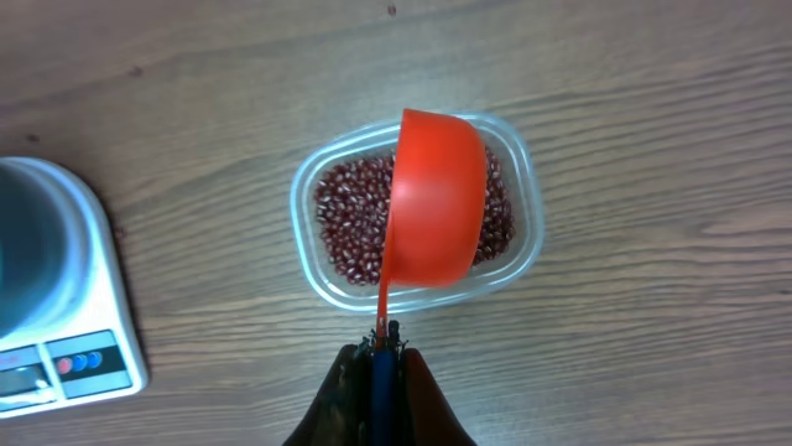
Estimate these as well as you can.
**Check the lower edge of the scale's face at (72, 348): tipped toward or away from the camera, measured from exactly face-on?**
Away from the camera.

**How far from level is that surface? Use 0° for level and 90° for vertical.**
6°.

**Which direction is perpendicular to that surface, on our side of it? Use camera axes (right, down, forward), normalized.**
[-0.06, 0.15, -0.99]

